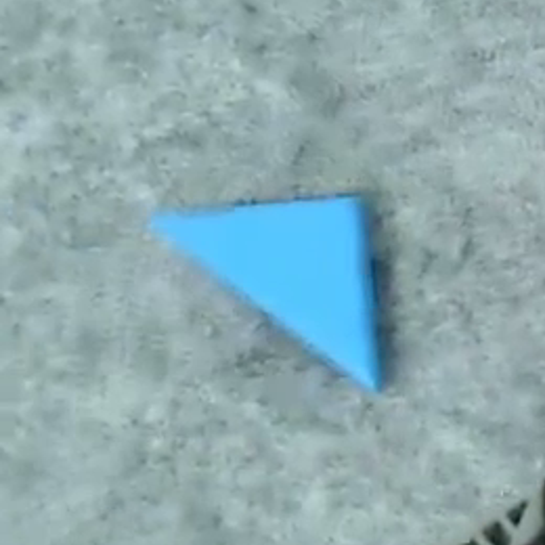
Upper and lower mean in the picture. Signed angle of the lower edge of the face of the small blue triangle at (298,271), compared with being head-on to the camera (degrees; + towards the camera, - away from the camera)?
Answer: 15
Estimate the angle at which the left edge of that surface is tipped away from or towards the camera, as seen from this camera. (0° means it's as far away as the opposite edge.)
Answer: Away from the camera by 17 degrees.
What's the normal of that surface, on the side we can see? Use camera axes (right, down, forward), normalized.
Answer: [-0.31, -0.24, -0.92]
